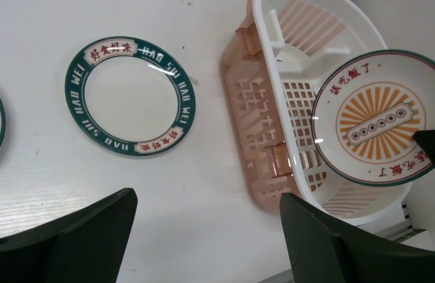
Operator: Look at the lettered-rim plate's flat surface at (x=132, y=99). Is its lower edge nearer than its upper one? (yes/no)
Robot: Yes
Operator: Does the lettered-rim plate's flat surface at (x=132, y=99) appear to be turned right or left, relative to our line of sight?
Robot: Right
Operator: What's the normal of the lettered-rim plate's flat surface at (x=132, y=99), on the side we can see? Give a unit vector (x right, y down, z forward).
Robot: x=0.45, y=-0.26, z=-0.85
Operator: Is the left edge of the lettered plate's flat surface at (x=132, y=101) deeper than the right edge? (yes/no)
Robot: No
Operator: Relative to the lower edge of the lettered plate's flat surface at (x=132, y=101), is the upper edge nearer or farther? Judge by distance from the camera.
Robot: Farther
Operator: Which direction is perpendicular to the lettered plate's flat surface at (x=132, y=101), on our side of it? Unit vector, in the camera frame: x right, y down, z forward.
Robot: x=0.45, y=-0.26, z=-0.85
